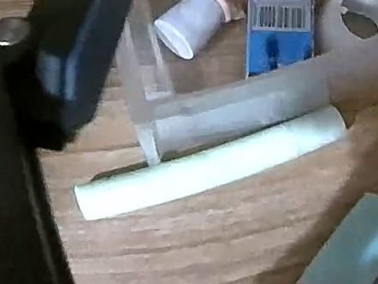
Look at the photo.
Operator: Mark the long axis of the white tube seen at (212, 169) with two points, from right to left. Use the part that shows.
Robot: (344, 118) and (76, 204)
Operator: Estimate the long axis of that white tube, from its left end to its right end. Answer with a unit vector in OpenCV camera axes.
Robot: (0.94, -0.32, 0.08)
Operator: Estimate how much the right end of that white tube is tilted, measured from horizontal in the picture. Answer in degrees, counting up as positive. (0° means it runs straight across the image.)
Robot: 18
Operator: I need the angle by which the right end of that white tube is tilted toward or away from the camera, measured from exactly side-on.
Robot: away from the camera by 6°
